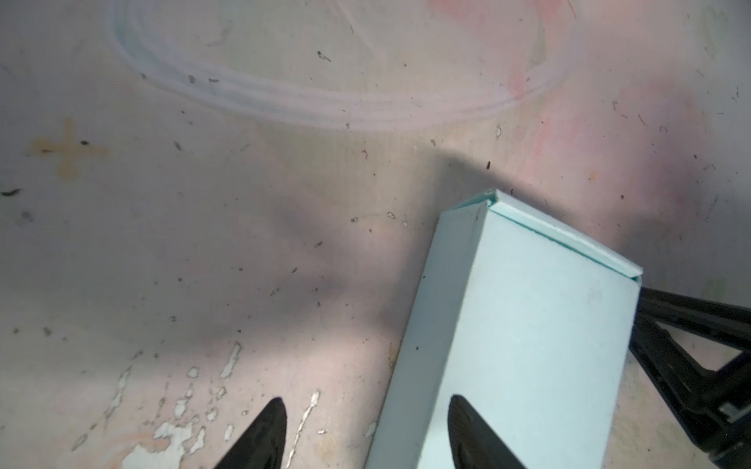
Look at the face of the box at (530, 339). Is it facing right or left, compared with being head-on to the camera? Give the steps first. Normal (right, down, forward): x=0.27, y=-0.06, z=-0.96
Result: right
